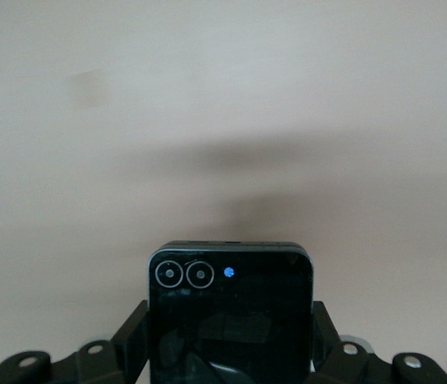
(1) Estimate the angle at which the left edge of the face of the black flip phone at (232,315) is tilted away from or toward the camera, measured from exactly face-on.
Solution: Away by 3 deg
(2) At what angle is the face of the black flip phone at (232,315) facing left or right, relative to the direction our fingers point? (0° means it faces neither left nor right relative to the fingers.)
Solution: Right by 1 deg
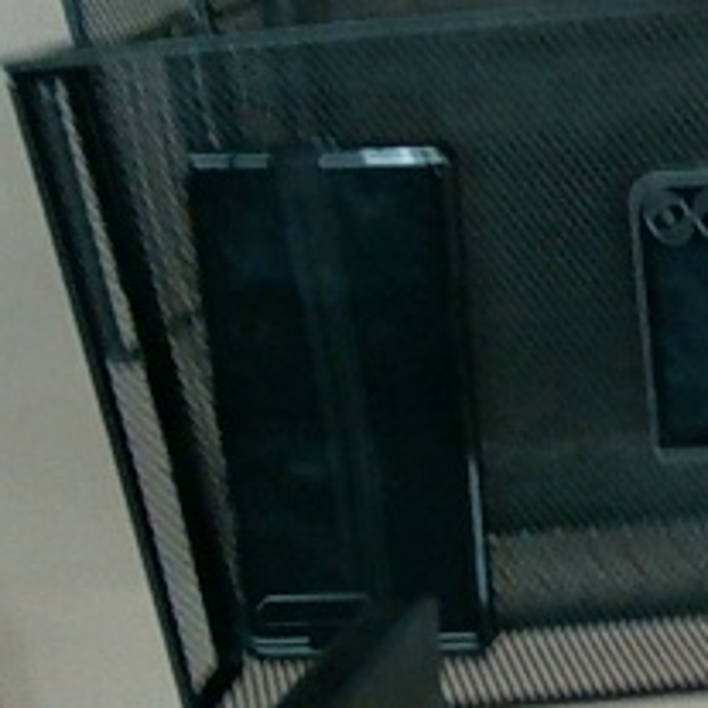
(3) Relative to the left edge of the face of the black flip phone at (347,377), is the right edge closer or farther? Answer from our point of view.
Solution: Closer
